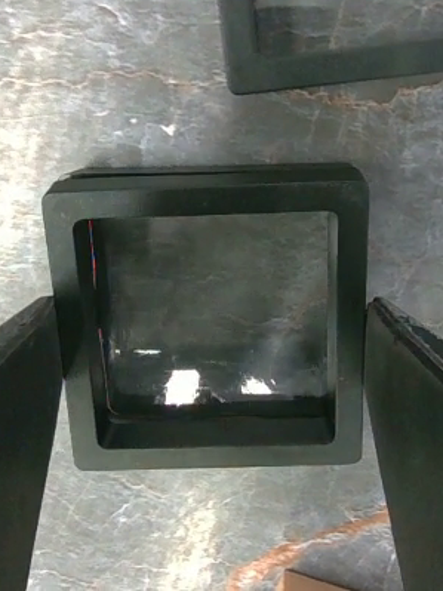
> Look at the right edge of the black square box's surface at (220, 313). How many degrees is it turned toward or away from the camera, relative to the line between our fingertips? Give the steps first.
Normal (right, down, forward): [-0.05, 0.34, -0.94]
Line between the fingertips: [1.00, 0.00, 0.00]
Result: 3 degrees toward.
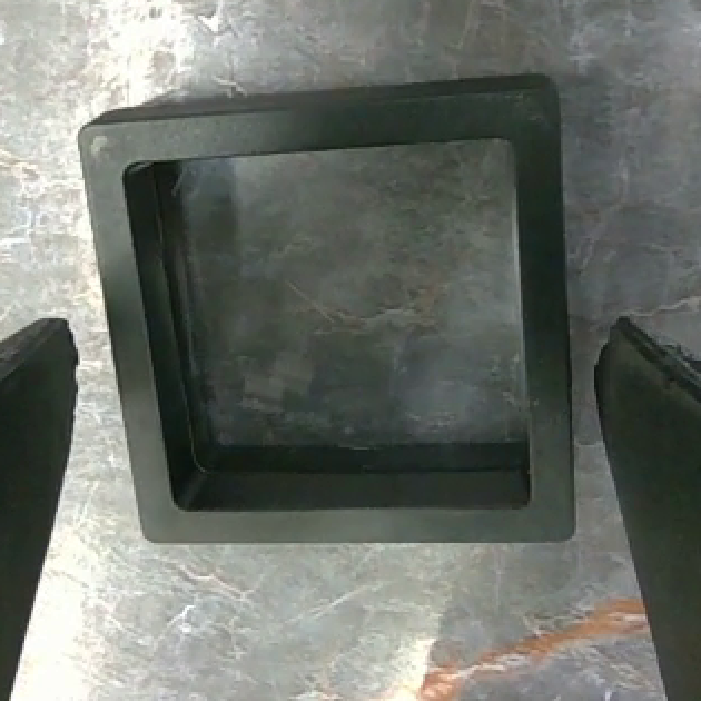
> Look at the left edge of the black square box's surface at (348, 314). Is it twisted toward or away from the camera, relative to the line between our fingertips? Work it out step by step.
Normal (right, down, forward): [-0.18, 0.37, -0.91]
Line between the fingertips: [1.00, 0.00, 0.00]
Result: Away.
